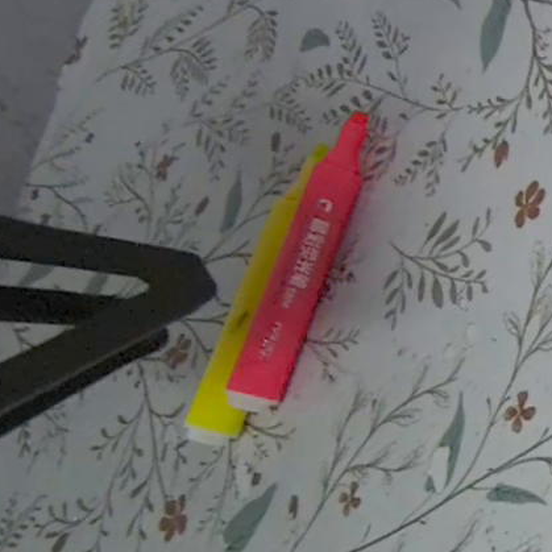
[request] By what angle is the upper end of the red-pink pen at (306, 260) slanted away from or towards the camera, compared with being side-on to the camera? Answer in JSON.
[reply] {"direction": "away", "degrees": 7}
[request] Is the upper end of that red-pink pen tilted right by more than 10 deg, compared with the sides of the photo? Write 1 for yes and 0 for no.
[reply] 1
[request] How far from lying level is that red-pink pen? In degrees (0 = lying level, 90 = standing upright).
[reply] 1 deg
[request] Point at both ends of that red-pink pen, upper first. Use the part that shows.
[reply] (362, 113) and (249, 411)
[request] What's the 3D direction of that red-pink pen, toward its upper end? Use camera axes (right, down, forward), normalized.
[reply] x=0.32, y=-0.94, z=0.10
